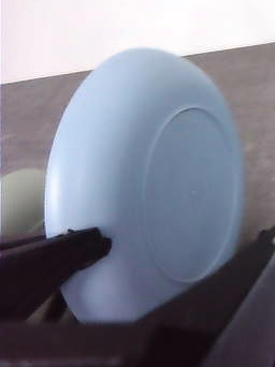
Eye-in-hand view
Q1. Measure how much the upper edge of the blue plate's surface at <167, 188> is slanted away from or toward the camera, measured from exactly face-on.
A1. 4° away from the camera

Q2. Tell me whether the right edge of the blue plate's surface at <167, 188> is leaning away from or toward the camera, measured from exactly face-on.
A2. Away from the camera

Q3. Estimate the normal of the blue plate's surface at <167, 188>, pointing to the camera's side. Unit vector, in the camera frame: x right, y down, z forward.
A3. [0.72, -0.05, -0.69]

